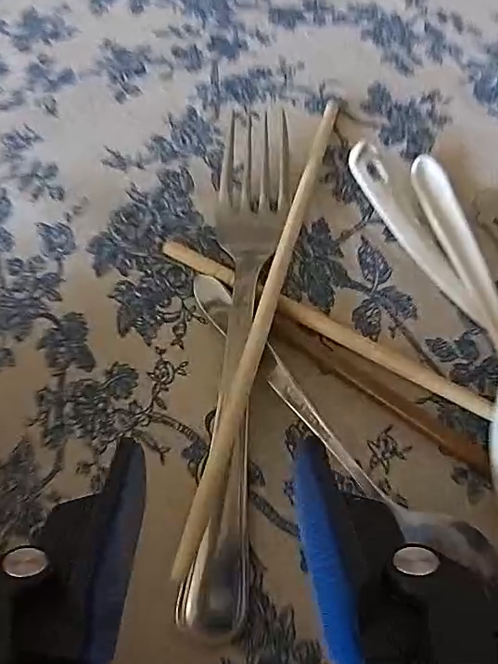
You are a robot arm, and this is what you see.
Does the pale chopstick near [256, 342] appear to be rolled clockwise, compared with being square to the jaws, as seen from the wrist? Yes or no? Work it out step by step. Ends: upper [331, 99]; lower [175, 582]
Axis, lower to upper (right, down, forward): [0.28, -0.85, 0.44]
Fingers: [-0.06, -0.30, 0.95]
Result: Yes.
